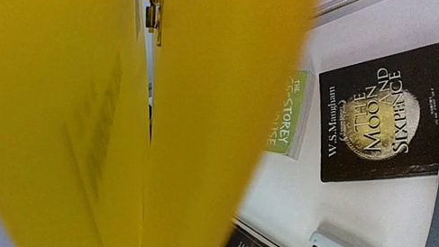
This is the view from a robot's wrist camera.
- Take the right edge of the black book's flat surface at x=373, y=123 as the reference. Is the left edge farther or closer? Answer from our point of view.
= Farther.
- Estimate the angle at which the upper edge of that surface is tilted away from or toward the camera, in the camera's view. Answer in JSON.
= {"direction": "away", "degrees": 14}
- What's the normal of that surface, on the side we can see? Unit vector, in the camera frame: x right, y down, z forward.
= x=-0.69, y=-0.24, z=-0.68
